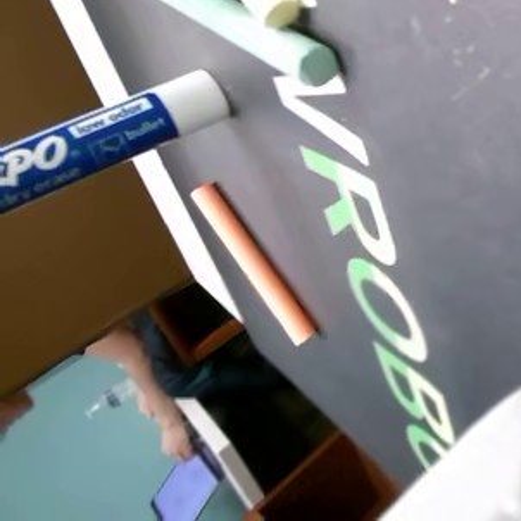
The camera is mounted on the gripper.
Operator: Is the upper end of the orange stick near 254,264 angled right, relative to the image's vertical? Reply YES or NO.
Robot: NO
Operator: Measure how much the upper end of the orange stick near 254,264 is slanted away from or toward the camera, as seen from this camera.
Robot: away from the camera by 6 degrees
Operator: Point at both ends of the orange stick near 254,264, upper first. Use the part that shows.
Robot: 200,187 and 306,339
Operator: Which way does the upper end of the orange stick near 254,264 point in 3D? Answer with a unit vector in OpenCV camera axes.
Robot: [-0.56, -0.83, 0.10]
